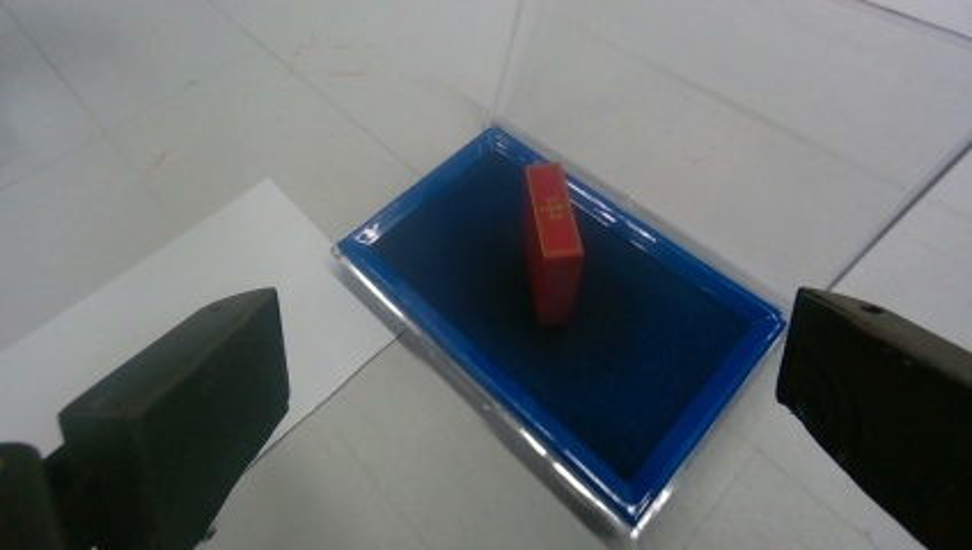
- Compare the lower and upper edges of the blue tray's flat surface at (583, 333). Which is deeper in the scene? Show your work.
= Normal (right, down, forward): [-0.05, -0.51, -0.86]
Result: The upper edge
